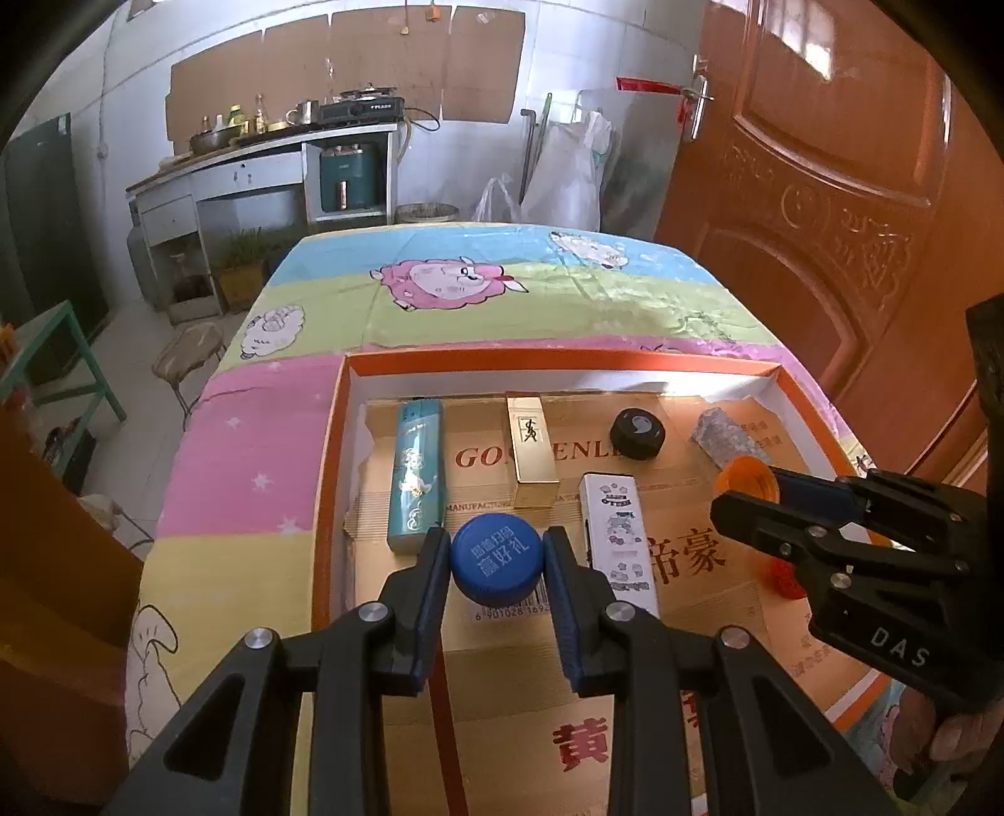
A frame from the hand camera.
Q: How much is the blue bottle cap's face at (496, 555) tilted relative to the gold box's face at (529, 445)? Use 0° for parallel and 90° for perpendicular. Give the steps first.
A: Normal (right, down, forward): (0.00, -0.69, -0.72)
Other normal: (0.09, -0.75, -0.66)
Result: 7°
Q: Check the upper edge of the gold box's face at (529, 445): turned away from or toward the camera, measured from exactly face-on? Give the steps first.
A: Normal (right, down, forward): (0.09, -0.75, -0.66)
Result: away
